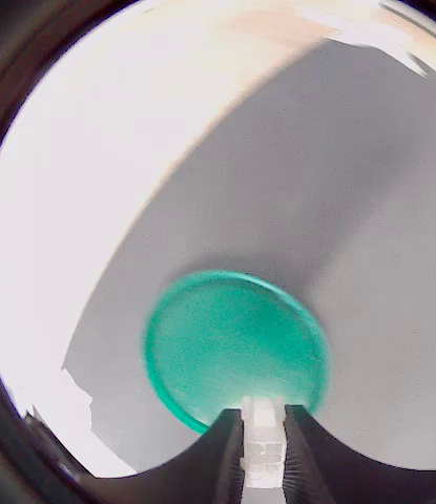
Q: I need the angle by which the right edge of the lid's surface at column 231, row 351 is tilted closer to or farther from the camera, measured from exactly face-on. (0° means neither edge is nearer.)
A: 11° closer to the camera.
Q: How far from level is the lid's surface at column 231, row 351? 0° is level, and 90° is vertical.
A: 1°.
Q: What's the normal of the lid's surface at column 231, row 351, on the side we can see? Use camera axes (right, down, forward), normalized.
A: [-0.24, -0.07, -0.97]
